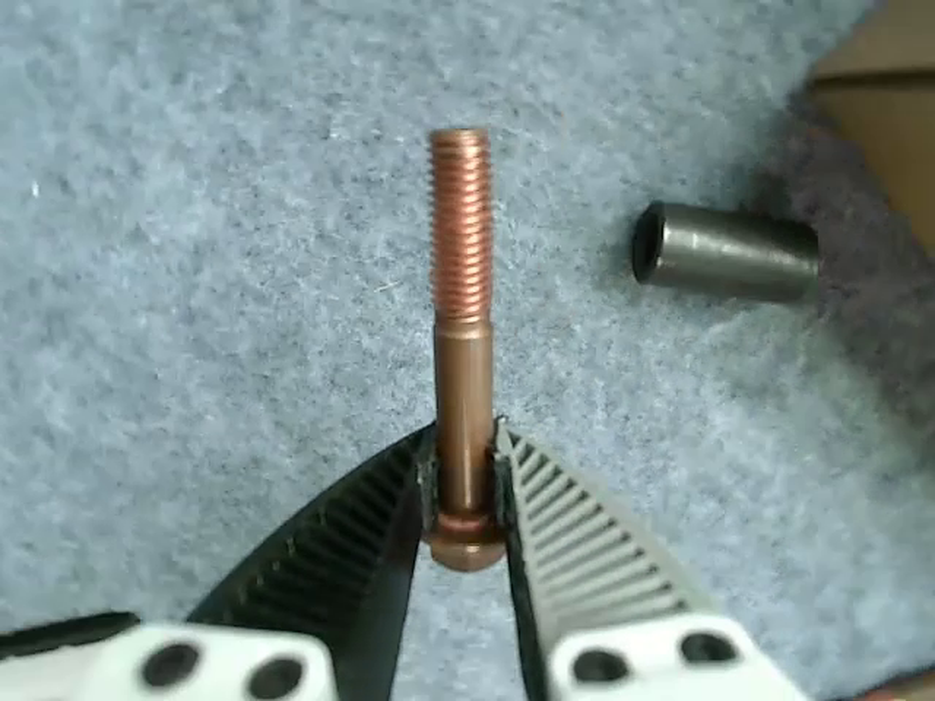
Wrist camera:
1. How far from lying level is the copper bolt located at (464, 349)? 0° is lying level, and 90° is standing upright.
10 degrees
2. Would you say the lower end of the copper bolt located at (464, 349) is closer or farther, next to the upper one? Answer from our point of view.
farther
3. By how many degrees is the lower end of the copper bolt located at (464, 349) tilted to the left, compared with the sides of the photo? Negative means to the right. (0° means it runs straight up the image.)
-1
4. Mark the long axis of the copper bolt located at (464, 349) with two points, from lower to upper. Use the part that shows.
(467, 570) and (460, 129)
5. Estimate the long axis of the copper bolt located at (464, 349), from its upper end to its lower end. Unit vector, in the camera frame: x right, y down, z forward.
[0.01, 0.89, 0.46]
